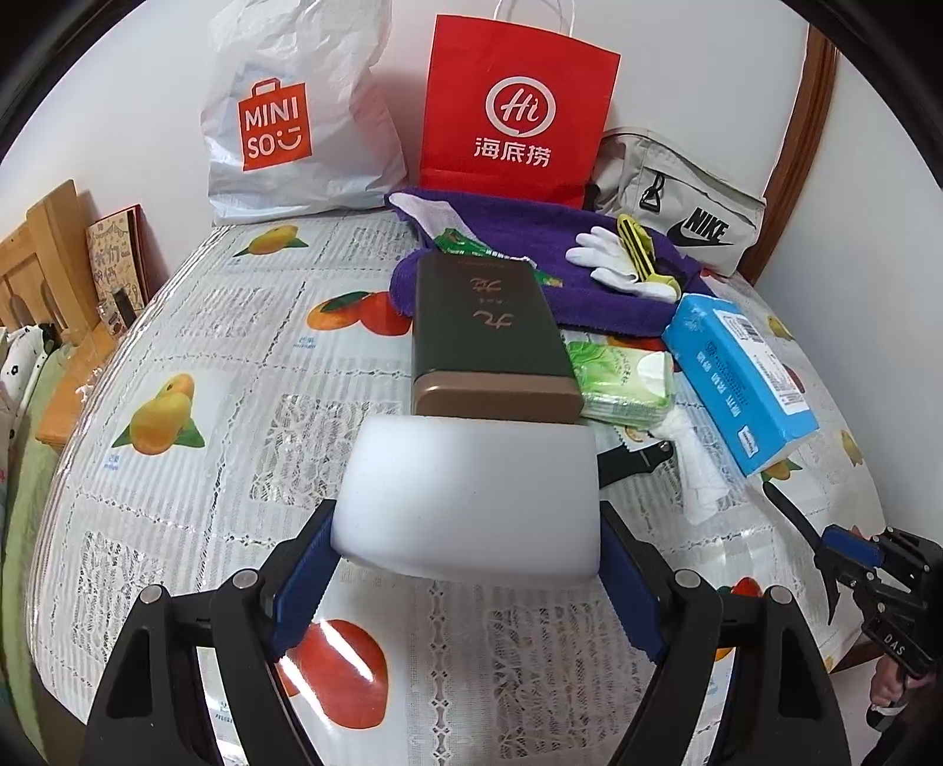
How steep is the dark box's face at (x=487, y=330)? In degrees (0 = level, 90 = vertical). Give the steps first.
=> Normal (right, down, forward): [0.13, -0.65, -0.75]
Up: [0.16, -0.67, -0.73]
Result: 2 degrees
